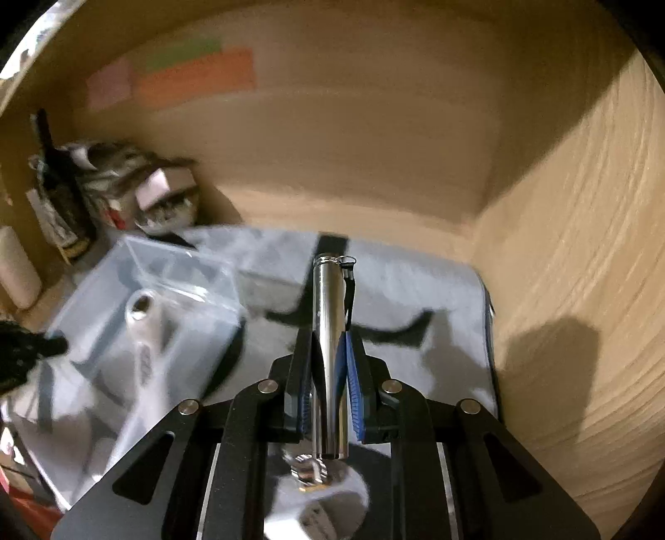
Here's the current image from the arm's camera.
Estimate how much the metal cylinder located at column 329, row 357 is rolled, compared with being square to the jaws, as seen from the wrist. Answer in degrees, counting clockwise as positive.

1

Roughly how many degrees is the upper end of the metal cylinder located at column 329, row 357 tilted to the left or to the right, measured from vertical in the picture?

to the right by 1 degree

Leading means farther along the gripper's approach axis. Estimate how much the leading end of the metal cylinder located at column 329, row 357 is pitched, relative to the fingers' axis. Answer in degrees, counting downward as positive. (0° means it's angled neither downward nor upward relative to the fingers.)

-48

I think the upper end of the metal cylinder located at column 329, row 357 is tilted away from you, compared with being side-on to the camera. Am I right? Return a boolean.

true

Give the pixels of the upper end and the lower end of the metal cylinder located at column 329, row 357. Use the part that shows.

column 329, row 255 and column 327, row 458

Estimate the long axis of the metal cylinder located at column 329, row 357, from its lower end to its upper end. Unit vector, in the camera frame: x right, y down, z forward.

[0.00, -0.88, 0.48]

